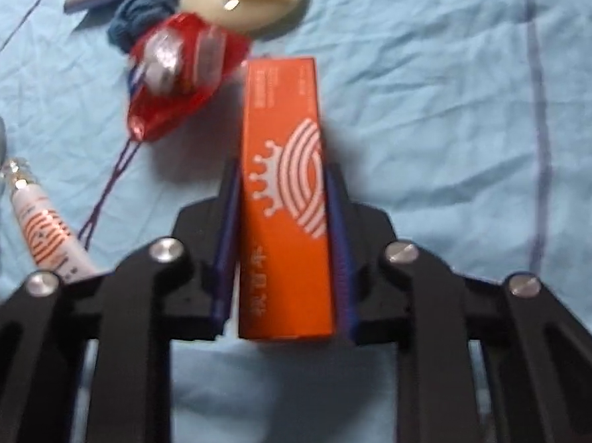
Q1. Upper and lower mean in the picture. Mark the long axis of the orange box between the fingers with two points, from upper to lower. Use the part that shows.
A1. (280,58) and (286,339)

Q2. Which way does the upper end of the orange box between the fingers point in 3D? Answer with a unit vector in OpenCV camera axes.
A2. [-0.03, -0.97, 0.23]

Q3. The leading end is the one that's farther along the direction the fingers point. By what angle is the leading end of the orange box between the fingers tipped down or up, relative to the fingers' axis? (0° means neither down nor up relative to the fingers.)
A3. Up by 42°.

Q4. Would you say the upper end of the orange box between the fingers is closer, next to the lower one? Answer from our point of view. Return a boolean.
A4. False

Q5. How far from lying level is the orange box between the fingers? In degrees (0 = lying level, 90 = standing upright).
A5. 8°.

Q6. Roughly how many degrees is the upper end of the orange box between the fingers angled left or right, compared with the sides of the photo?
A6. Left by 1°.

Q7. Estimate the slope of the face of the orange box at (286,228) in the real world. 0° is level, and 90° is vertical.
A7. 15°.

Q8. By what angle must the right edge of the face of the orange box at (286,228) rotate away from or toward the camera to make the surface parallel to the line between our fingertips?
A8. Turn it away from the camera by 3°.

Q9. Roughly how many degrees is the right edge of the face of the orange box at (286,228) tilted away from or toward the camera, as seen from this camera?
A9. Toward by 2°.

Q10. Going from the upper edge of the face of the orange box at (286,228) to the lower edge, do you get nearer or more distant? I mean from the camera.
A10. Nearer.

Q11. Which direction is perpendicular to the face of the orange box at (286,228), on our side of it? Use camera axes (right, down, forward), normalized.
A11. [-0.02, -0.22, -0.97]

